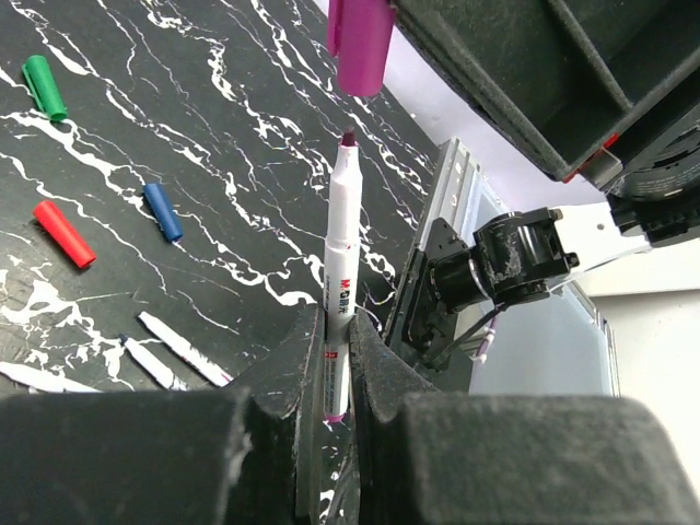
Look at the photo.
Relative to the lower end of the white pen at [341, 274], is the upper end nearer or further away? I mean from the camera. Nearer
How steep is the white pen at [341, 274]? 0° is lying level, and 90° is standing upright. 44 degrees
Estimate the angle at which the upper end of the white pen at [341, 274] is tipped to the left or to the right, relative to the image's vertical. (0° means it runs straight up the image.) 3 degrees right
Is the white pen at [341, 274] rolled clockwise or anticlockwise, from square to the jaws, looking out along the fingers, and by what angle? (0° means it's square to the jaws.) 3 degrees clockwise
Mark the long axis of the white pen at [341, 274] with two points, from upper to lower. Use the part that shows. [350, 129] and [332, 421]
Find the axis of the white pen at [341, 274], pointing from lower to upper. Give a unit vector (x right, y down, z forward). (0.06, -0.81, -0.58)
